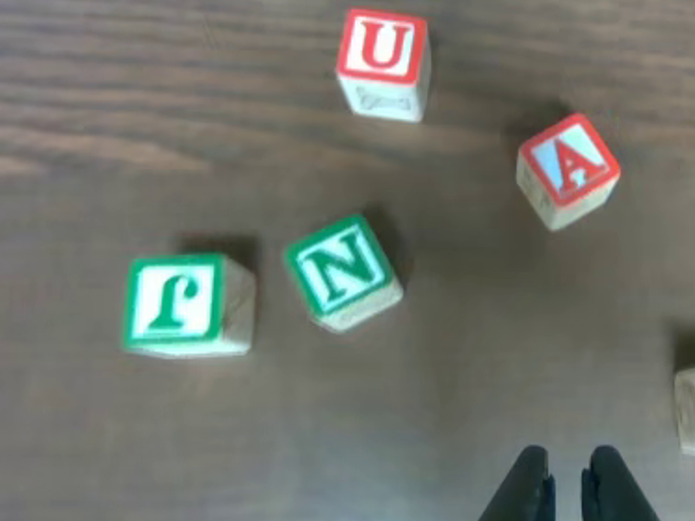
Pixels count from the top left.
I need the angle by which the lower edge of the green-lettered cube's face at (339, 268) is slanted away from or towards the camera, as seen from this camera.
Towards by 13 degrees.
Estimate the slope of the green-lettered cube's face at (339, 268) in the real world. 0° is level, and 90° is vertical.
2 degrees.
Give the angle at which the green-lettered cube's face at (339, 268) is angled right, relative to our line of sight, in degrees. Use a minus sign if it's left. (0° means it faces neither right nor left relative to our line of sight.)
-11
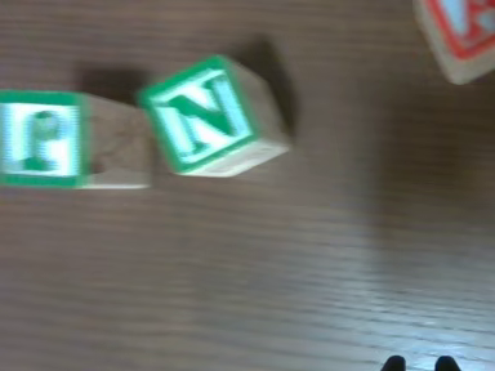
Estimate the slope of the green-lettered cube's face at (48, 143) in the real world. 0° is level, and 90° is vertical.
0 degrees.
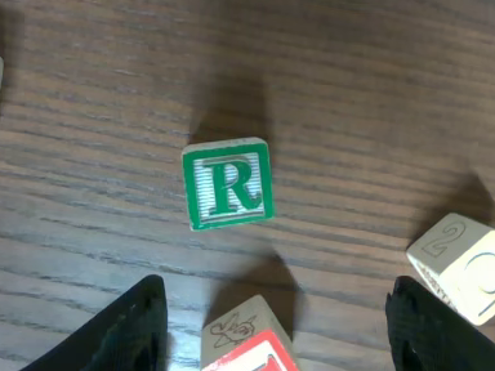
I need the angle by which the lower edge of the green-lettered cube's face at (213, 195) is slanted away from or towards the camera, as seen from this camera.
Away by 12 degrees.
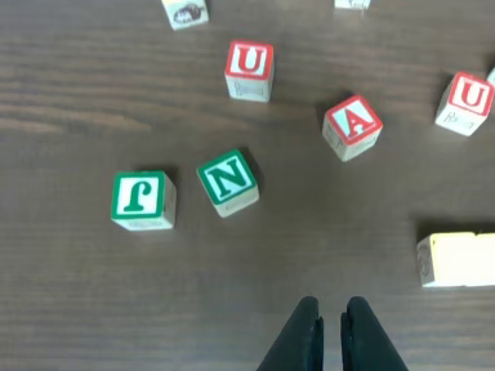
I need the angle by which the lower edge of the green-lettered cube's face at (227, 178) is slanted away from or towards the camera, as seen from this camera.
Towards by 19 degrees.
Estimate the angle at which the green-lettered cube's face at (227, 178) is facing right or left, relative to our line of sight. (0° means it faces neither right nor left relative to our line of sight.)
Left by 8 degrees.
